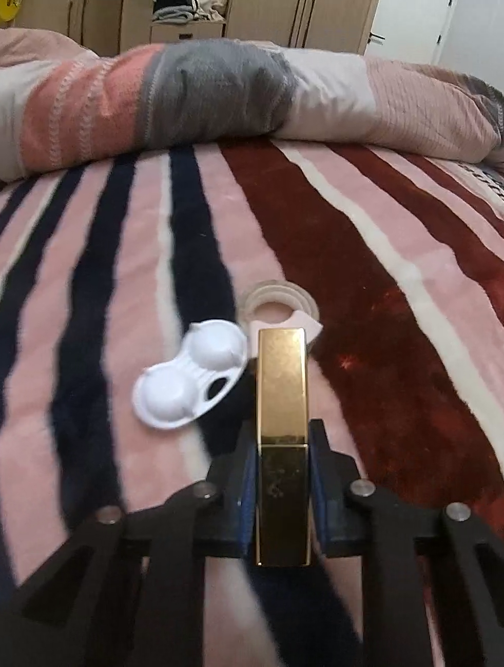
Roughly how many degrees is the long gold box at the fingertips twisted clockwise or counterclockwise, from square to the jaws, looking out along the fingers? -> clockwise by 1 deg
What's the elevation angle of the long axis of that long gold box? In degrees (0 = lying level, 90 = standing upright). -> 15 deg
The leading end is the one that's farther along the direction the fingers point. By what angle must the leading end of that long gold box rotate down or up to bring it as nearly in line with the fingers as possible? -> turn it down by 54 deg
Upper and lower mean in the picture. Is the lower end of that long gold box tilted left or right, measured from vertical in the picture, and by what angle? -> 0 deg
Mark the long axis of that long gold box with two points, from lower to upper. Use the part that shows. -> (x=281, y=567) and (x=283, y=327)
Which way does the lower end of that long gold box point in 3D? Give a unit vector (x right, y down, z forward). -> [-0.04, 0.92, -0.40]
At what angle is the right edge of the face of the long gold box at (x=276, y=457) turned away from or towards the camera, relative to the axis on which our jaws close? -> away from the camera by 3 deg
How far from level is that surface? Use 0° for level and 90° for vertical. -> 16 deg
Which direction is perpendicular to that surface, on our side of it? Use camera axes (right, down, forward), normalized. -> [-0.03, -0.40, -0.92]
